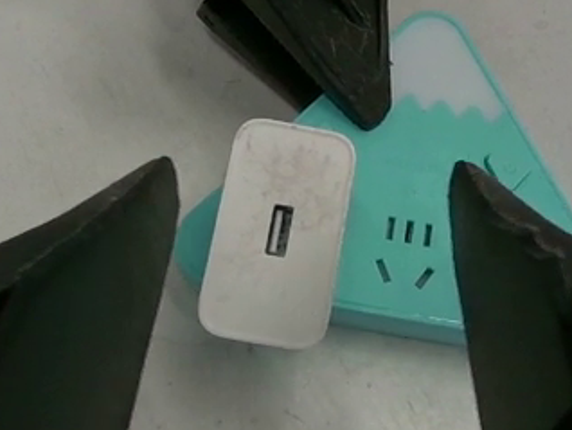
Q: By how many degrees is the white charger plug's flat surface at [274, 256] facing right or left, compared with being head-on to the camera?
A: 2 degrees left
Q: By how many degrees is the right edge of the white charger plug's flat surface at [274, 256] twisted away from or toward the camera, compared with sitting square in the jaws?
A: 3 degrees away
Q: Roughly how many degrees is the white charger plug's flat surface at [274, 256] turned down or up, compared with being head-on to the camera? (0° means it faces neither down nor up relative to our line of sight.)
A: 0 degrees
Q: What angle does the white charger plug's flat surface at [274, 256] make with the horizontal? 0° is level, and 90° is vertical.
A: 23 degrees
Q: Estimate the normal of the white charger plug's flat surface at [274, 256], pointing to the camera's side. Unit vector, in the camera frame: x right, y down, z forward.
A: [-0.02, -0.06, -1.00]
